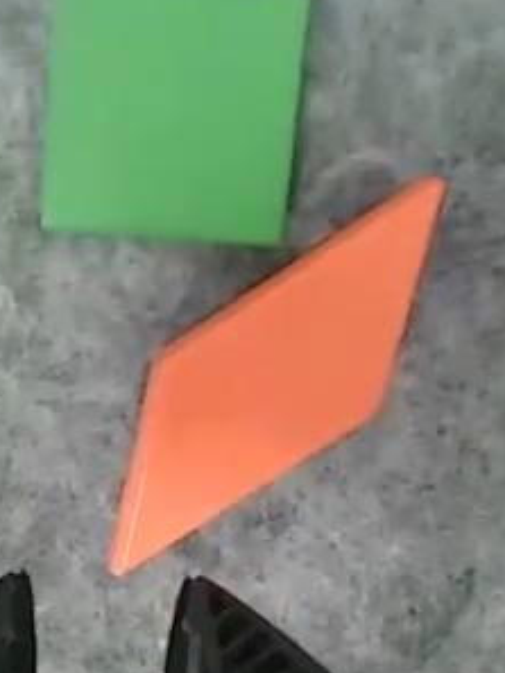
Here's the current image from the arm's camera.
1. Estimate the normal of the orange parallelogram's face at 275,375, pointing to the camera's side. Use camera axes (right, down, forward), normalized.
(0.17, 0.17, -0.97)
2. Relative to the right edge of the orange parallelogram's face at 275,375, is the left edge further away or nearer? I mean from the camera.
nearer
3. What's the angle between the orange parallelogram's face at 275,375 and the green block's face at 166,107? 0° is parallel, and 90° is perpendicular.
4 degrees
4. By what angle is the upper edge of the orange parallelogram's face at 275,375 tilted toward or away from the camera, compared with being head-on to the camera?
12 degrees toward
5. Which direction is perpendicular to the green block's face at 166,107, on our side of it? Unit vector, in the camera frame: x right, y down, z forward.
(0.13, 0.12, -0.98)
